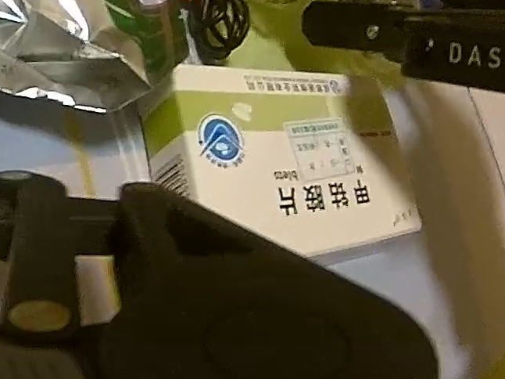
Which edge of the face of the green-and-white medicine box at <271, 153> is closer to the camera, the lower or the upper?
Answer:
lower
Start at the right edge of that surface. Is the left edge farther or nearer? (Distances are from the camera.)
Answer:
nearer
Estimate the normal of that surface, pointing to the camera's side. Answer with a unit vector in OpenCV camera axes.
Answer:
[0.61, -0.34, -0.72]
